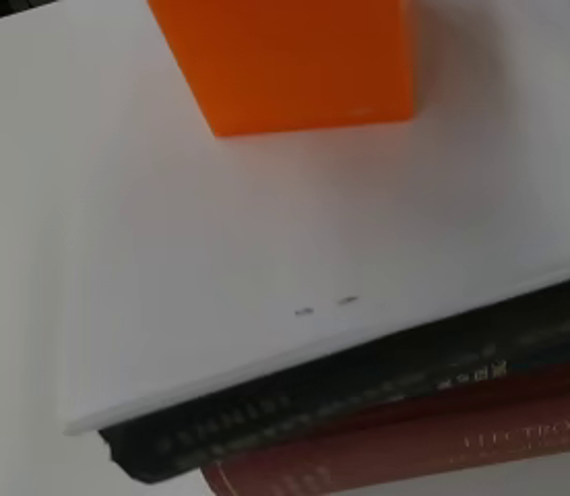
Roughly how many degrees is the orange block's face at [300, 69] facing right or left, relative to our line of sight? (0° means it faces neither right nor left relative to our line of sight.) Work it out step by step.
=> Normal (right, down, forward): x=-0.10, y=0.85, z=-0.51
Result: 7 degrees left.
